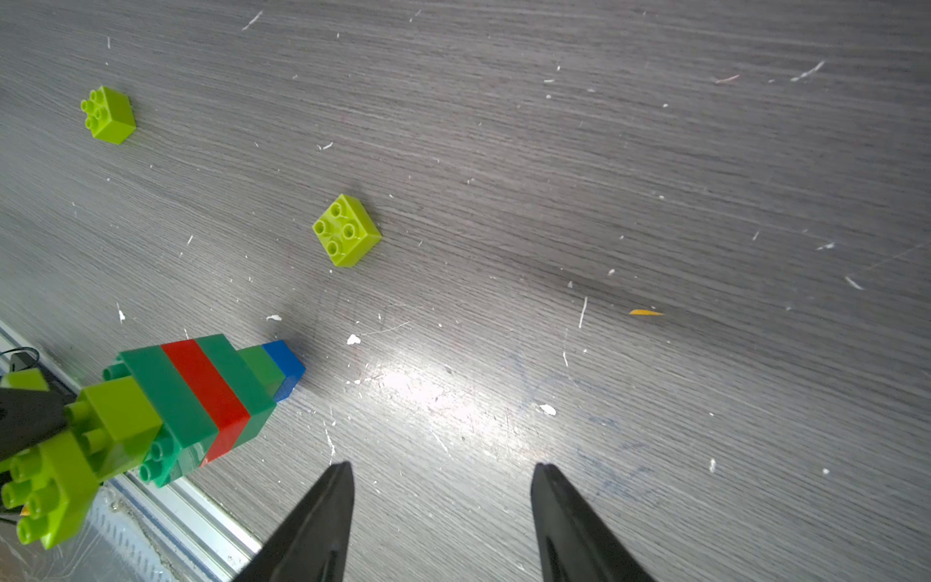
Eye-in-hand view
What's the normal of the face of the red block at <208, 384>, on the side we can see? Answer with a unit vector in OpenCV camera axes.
[0.64, -0.71, -0.29]
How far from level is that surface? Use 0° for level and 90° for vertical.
88°
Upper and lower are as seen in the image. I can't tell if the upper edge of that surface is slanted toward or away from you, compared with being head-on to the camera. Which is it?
Away from me
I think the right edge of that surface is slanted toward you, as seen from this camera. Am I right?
No
